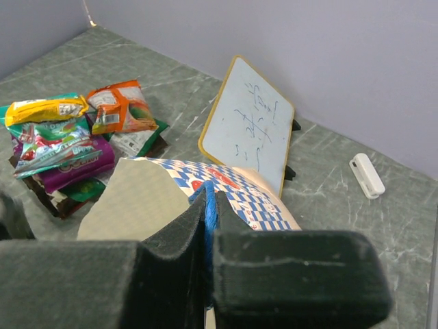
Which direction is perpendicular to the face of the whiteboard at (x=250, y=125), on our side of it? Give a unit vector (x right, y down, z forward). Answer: x=0.60, y=-0.31, z=-0.74
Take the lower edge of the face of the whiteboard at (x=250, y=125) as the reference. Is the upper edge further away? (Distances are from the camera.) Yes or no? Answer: Yes.
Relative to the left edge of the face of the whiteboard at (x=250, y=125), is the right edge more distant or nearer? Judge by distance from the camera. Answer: More distant.
